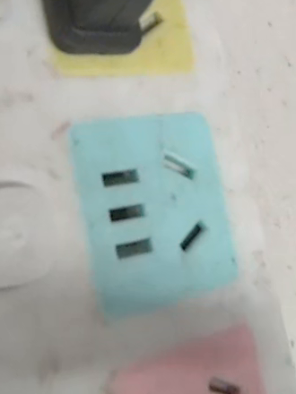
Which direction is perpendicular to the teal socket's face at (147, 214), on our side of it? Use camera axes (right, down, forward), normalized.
x=0.54, y=-0.16, z=-0.82
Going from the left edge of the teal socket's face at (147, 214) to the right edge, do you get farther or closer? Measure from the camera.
farther
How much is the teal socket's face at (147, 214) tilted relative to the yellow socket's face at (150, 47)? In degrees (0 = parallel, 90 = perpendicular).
2 deg
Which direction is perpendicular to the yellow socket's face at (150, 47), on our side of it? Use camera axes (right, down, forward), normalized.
x=0.56, y=-0.13, z=-0.82
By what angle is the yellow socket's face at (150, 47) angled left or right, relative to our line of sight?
right by 36 deg
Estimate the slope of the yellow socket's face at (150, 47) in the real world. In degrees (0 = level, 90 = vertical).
2 deg
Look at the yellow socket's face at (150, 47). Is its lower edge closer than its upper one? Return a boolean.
true
